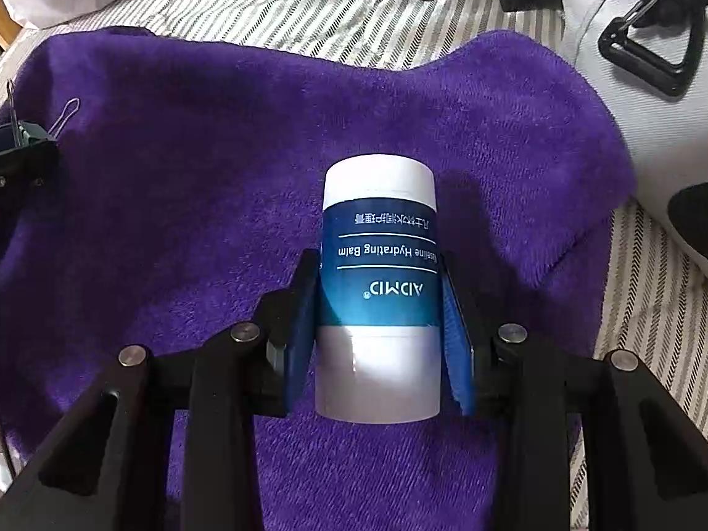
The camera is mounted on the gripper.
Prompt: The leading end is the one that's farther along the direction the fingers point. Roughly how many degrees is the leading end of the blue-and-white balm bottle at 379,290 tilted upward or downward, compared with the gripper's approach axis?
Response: 47 degrees upward

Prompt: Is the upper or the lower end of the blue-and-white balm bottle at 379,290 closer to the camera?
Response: the lower end

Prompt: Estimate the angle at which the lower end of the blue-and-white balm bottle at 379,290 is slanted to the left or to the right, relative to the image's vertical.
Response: 2 degrees to the right

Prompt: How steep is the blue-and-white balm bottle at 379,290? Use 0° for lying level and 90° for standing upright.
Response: 0 degrees

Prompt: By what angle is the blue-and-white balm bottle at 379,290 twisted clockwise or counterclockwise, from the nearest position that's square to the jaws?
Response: 2 degrees counterclockwise

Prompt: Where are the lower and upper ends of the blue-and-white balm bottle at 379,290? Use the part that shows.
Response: 383,424 and 375,154

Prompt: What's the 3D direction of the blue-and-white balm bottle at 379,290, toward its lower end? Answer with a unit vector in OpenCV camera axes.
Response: (0.00, 0.97, -0.23)

